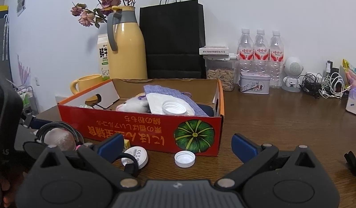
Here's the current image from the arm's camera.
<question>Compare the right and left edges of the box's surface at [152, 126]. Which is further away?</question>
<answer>left</answer>
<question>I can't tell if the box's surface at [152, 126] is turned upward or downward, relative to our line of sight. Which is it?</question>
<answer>down</answer>
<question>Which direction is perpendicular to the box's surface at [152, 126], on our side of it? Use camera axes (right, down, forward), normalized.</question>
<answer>(-0.21, 0.40, -0.89)</answer>
